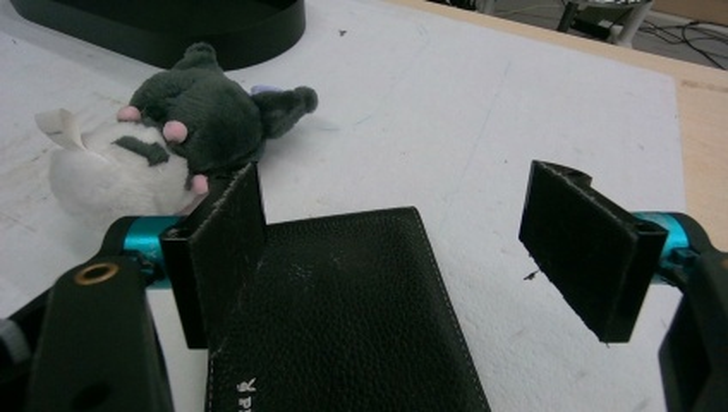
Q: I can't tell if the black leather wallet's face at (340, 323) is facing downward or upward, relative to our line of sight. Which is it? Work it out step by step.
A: Normal (right, down, forward): [0.03, -0.63, -0.78]
Result: up
